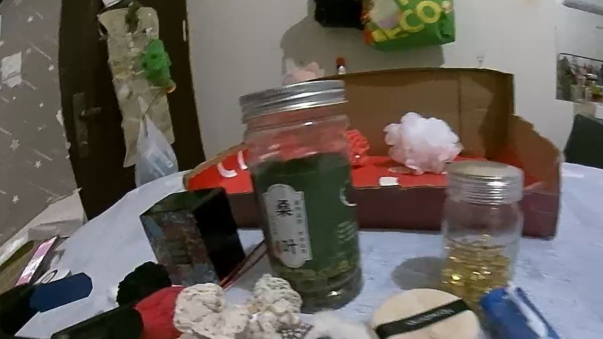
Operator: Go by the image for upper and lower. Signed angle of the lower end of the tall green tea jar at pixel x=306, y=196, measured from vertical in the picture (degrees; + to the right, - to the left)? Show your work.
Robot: Ends: lower x=327, y=309; upper x=291, y=84
Result: 9
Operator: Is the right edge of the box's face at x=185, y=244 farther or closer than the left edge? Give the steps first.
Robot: Normal (right, down, forward): x=-0.39, y=0.28, z=-0.88
Result: Closer.
